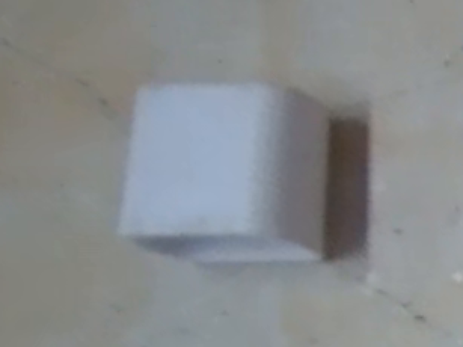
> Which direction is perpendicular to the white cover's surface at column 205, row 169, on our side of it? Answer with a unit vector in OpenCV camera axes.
x=-0.72, y=-0.29, z=-0.63
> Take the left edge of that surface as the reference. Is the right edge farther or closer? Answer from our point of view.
closer
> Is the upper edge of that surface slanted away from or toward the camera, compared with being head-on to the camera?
away
